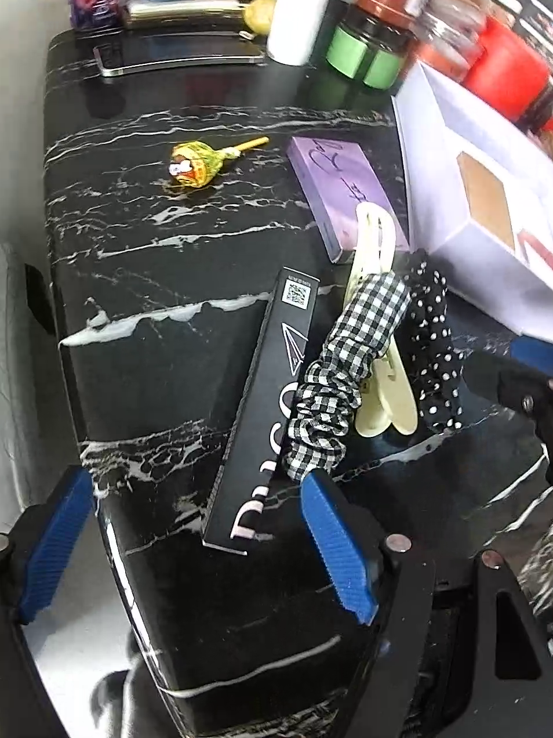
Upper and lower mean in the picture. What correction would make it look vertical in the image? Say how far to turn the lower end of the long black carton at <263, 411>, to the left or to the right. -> turn it right by 16°
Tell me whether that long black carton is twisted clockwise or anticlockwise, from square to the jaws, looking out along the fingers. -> clockwise
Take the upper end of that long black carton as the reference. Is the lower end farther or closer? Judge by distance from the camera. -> closer
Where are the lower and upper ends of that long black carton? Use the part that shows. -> <219, 550> and <298, 270>
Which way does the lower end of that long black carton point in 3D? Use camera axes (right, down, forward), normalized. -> (-0.24, 0.92, -0.29)
